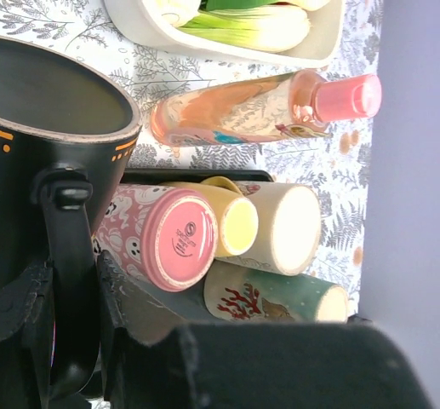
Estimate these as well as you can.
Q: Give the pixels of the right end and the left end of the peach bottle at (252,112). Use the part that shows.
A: (380,94) and (150,126)
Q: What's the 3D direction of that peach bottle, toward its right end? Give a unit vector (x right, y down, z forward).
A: (0.88, 0.05, -0.48)
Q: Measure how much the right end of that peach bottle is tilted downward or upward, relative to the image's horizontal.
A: up by 8 degrees
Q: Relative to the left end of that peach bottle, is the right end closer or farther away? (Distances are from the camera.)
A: closer
